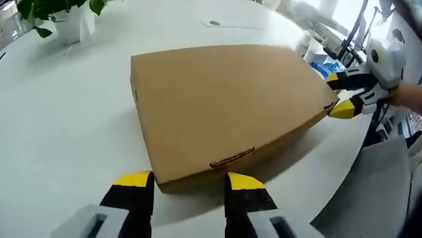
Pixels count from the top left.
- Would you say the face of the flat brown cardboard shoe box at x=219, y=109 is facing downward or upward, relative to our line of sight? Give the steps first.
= Normal (right, down, forward): x=0.19, y=-0.55, z=-0.81
Result: up
